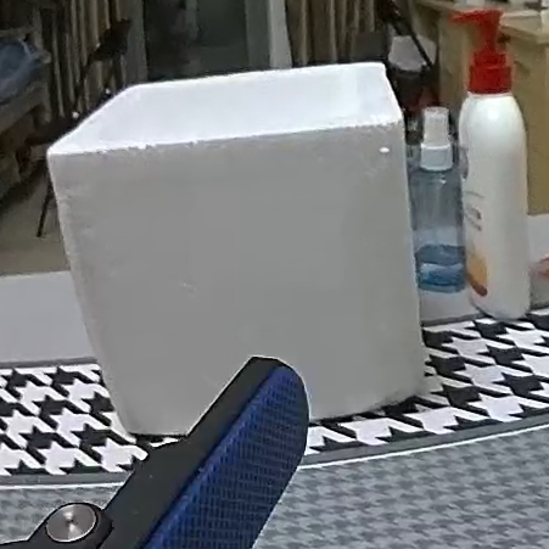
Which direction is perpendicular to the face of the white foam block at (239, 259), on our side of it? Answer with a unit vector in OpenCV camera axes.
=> x=-0.05, y=0.44, z=-0.90
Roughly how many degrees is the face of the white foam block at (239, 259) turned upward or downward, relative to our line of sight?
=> downward by 25°
